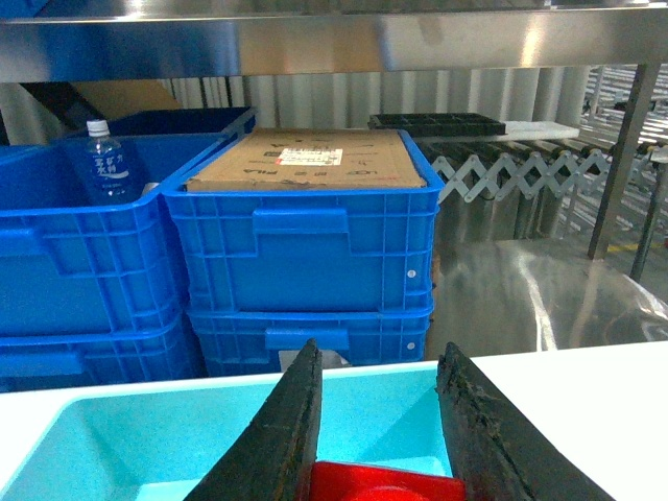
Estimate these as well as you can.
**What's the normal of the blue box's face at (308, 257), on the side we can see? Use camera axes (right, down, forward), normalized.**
x=-0.01, y=0.44, z=-0.90

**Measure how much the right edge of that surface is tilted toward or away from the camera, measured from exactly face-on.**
Toward by 4°.

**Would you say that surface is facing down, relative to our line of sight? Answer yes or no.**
Yes.

